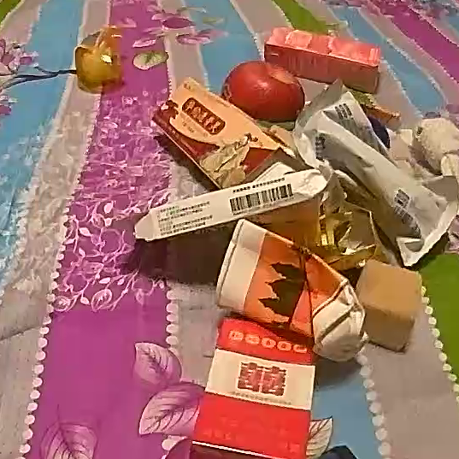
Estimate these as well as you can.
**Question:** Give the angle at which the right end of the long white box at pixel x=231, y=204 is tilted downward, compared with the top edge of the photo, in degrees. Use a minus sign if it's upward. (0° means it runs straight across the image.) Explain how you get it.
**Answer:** Ends: right x=329, y=179; left x=133, y=231
Result: -15

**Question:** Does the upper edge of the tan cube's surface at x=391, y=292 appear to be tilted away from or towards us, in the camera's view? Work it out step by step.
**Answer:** Normal (right, down, forward): x=0.02, y=-0.70, z=-0.71
Result: Away from us

